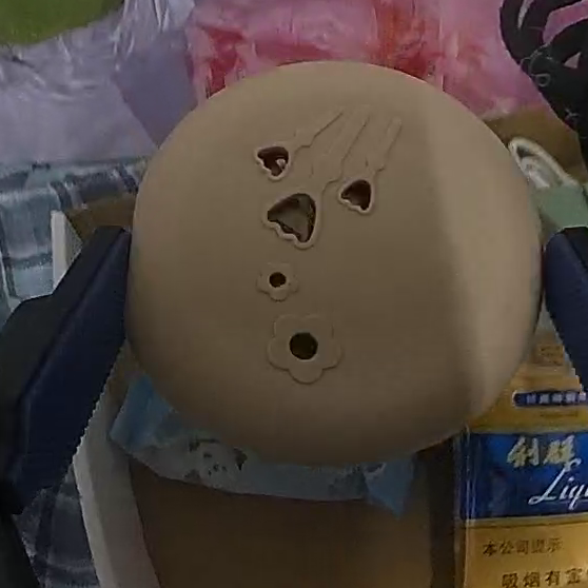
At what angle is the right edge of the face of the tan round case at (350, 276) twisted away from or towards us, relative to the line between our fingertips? 0 deg.
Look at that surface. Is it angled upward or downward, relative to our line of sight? Upward.
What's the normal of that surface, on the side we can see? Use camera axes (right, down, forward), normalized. [-0.05, -0.14, -0.99]
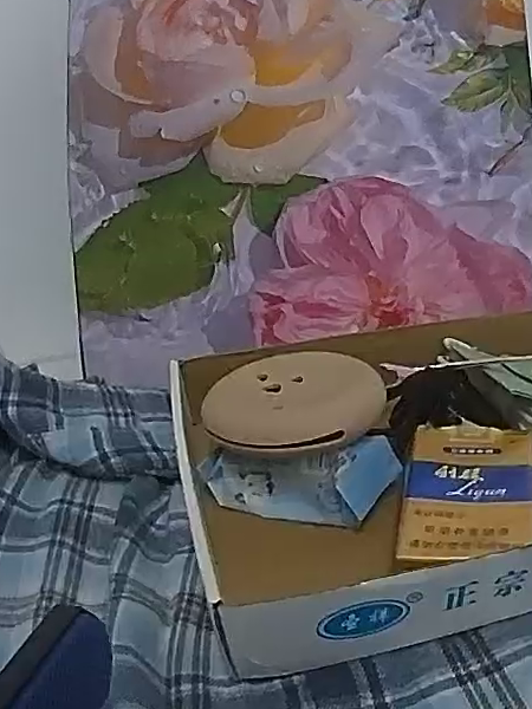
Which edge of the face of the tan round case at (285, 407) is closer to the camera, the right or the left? The right edge.
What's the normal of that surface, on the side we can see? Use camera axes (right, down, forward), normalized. [-0.16, -0.80, -0.58]
